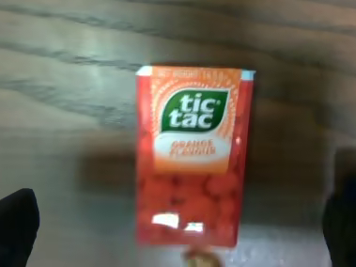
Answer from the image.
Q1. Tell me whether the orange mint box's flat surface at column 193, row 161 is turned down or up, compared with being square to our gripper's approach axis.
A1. up

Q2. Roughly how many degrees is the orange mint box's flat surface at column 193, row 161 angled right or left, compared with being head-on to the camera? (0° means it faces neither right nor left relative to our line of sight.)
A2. right by 3°

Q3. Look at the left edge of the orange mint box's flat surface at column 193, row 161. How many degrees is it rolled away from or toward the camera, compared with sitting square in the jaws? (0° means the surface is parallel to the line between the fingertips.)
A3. toward by 3°

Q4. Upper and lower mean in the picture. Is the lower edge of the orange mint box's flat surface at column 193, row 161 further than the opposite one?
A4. yep

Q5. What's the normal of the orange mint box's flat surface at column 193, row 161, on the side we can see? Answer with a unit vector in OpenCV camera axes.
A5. (-0.01, 0.35, -0.94)

